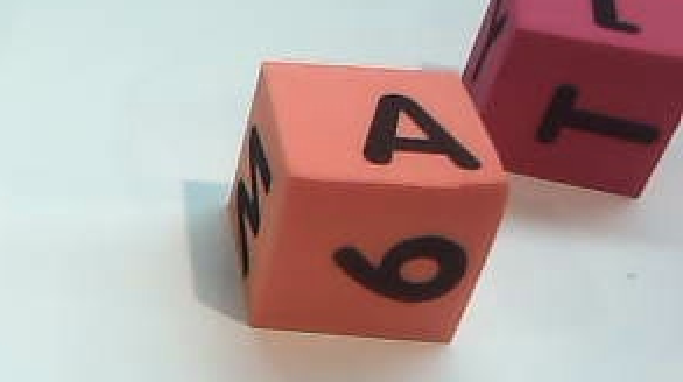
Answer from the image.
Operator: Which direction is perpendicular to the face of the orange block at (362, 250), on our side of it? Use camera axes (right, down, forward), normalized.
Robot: (0.19, 0.62, -0.76)
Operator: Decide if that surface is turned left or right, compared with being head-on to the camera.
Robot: right
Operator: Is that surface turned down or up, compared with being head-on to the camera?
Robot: down
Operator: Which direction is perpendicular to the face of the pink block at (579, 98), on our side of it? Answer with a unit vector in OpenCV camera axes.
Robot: (-0.09, 0.62, -0.78)
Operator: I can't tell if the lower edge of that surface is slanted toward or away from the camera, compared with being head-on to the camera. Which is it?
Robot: away
